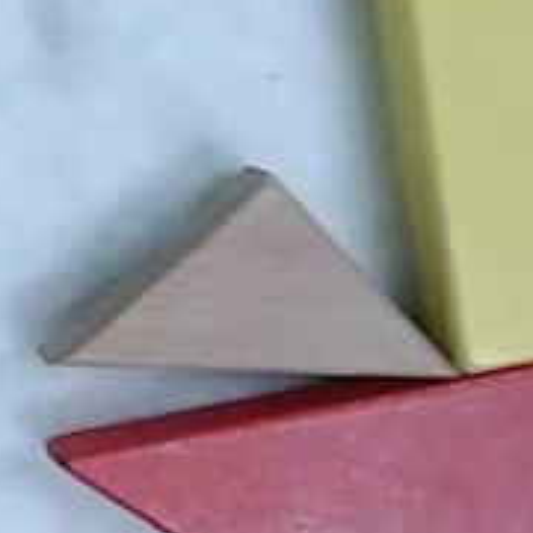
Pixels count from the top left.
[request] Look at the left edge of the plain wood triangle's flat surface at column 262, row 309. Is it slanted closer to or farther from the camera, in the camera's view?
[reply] Closer.
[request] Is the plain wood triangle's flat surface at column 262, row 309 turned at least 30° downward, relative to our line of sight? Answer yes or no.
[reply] No.
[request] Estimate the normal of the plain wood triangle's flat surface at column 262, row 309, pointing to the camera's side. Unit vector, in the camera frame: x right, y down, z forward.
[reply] x=0.35, y=0.22, z=-0.91
